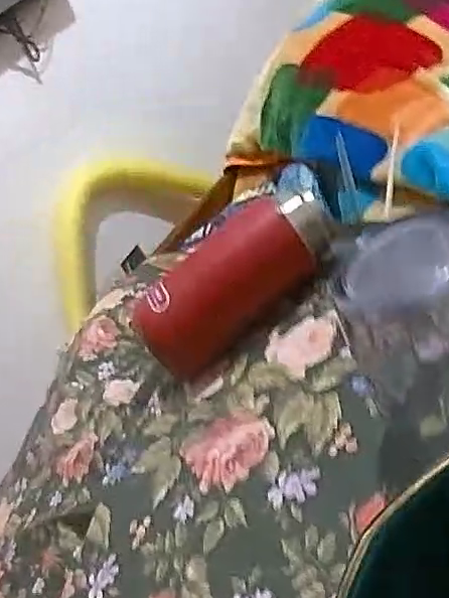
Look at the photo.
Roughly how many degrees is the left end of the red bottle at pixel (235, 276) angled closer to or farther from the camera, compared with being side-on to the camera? 0 degrees
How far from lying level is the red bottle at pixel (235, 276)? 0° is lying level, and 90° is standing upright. 1 degree
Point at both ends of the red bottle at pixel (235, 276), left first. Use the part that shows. (153, 354) and (322, 205)
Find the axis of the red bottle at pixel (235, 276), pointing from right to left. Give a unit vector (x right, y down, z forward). x=-0.76, y=0.65, z=0.03
